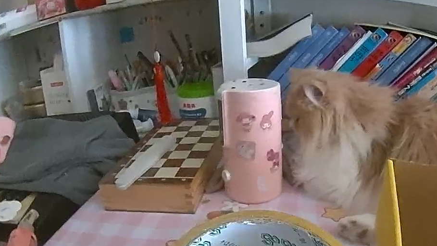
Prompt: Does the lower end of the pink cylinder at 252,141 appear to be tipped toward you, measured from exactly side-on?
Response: nope

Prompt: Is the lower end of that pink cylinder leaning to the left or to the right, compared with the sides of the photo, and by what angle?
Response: to the left by 2 degrees

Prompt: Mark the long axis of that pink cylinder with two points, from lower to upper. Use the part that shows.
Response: 250,203 and 254,78

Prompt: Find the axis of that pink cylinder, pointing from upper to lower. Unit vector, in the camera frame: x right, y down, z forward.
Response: x=0.01, y=0.95, z=0.31

